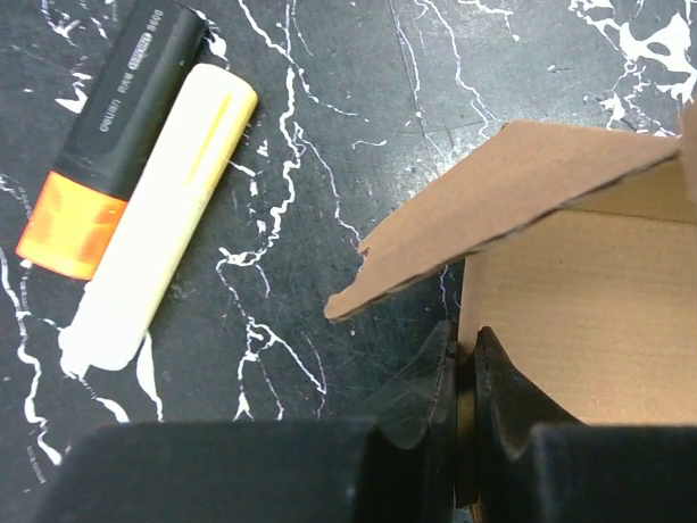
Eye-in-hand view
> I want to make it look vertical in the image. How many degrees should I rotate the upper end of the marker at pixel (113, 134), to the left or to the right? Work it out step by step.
Ends: upper (176, 1); lower (50, 270)
Result: Turn it left by 25°.
